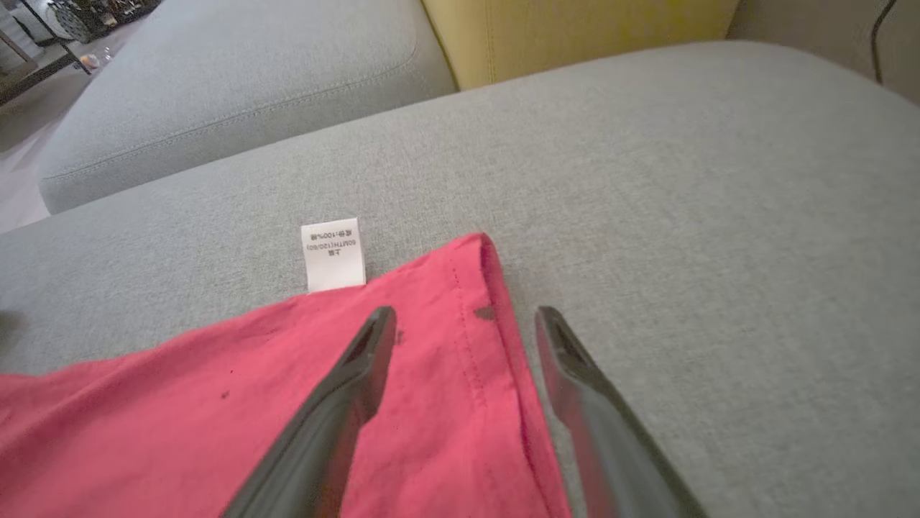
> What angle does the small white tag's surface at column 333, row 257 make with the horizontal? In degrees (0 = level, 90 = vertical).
31°
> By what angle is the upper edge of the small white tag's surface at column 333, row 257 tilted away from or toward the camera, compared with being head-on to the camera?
away by 11°
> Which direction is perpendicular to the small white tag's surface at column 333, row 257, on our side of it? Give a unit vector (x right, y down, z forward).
x=-0.04, y=-0.18, z=-0.98
